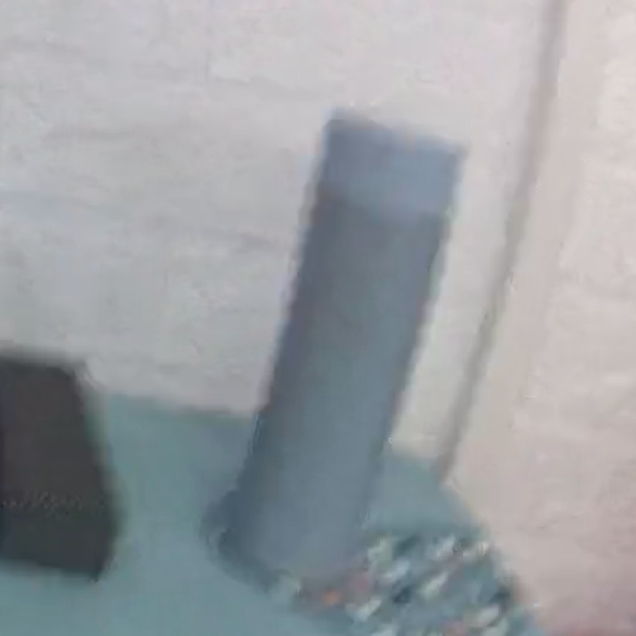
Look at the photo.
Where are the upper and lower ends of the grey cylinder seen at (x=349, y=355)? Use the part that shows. (x=395, y=126) and (x=283, y=579)
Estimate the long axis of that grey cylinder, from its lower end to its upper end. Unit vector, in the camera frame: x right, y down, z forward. [0.24, -0.94, -0.25]
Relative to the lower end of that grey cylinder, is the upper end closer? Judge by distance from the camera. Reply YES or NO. YES
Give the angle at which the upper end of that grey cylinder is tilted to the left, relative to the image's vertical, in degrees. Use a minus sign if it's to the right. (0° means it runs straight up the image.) -14
